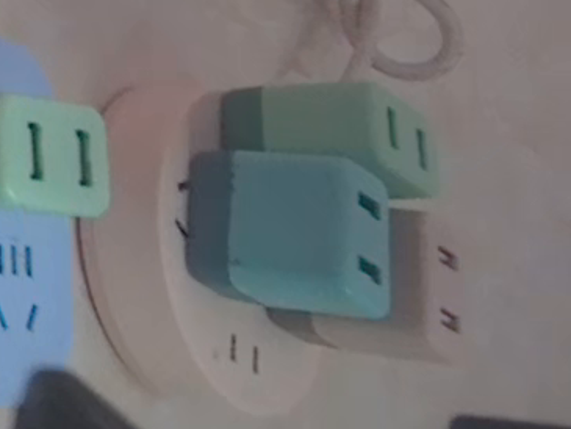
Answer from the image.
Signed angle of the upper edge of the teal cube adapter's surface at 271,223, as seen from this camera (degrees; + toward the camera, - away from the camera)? -18
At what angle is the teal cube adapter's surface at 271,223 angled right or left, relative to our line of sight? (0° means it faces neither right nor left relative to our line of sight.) 26° left
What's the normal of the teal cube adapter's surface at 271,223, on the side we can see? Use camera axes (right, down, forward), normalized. [-0.42, -0.28, -0.86]
